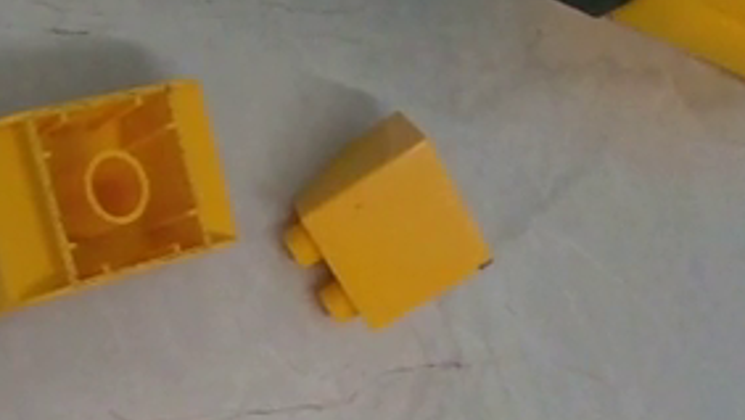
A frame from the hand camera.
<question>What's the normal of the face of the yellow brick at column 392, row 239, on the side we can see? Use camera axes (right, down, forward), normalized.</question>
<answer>[0.14, 0.25, -0.96]</answer>
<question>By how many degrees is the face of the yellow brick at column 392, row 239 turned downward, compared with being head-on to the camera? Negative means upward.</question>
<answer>16</answer>
